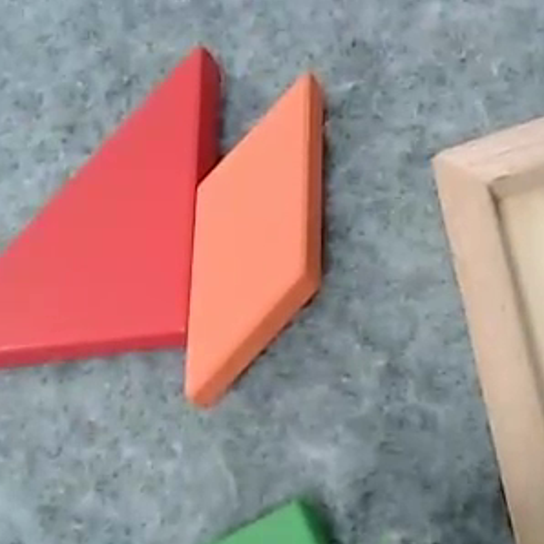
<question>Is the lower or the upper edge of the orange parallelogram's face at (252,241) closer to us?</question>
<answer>lower</answer>
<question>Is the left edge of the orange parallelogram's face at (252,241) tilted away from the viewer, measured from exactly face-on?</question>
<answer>yes</answer>
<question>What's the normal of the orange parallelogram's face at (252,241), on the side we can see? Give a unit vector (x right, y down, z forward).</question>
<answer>(-0.49, -0.41, -0.77)</answer>
